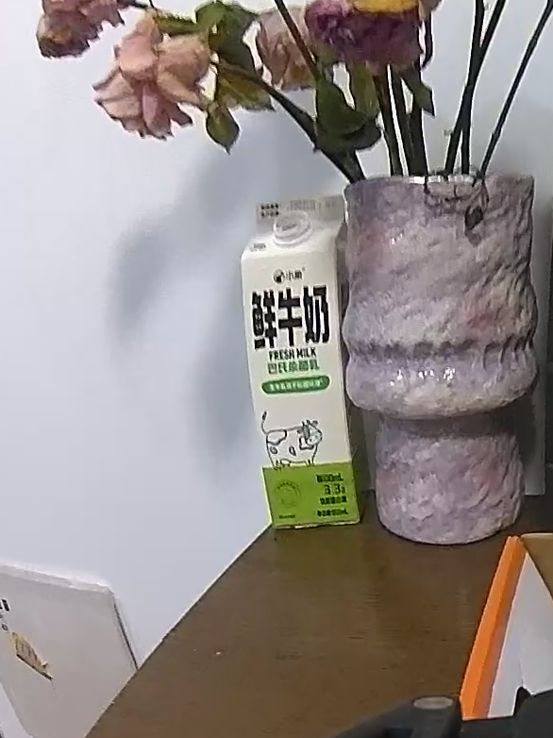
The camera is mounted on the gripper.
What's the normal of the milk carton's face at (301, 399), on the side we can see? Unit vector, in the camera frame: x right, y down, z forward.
(-0.28, 0.21, -0.94)

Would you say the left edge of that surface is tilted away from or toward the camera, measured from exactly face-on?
Away

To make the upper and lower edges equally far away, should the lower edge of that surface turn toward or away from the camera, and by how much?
Turn it 15° toward the camera

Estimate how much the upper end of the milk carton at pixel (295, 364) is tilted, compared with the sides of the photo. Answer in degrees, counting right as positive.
-3

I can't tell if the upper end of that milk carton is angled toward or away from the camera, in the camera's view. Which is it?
Toward

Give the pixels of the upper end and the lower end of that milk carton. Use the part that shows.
(294, 199) and (312, 529)

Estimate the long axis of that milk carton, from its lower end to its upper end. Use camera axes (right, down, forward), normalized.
(-0.09, -0.98, -0.18)

